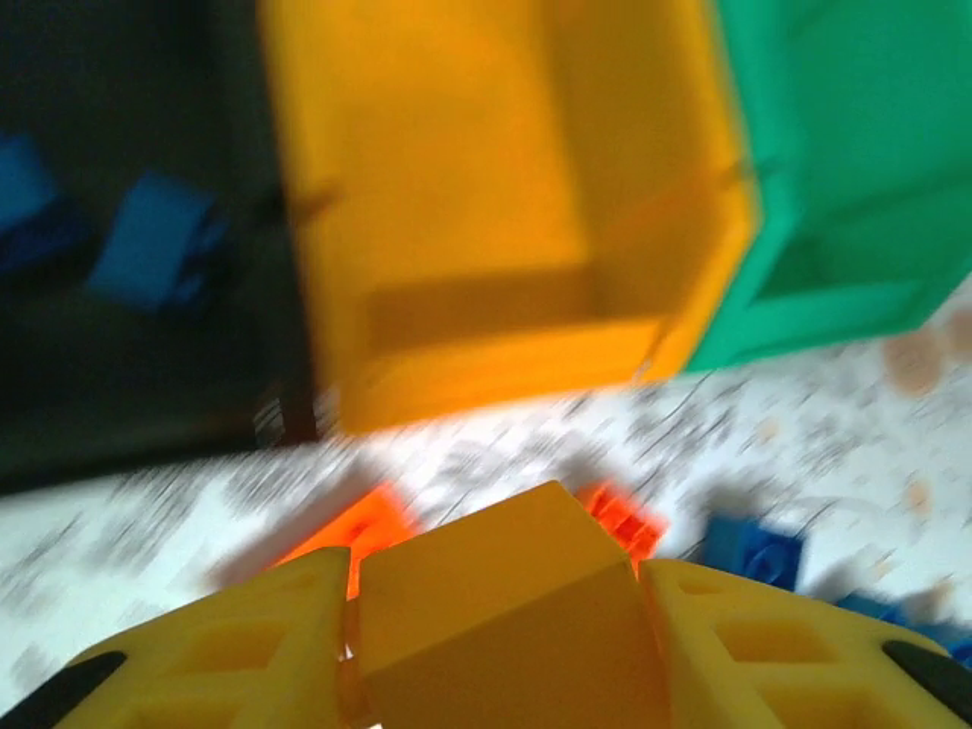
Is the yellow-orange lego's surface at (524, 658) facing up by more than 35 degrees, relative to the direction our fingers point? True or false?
False
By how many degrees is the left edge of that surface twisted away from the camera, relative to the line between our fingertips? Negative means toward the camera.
-16
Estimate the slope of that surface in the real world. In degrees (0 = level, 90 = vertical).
10 degrees
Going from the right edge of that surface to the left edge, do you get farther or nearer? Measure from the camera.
Nearer
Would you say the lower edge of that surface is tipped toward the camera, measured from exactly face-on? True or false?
False
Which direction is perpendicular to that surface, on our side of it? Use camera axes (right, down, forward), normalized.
(0.26, 0.13, -0.96)
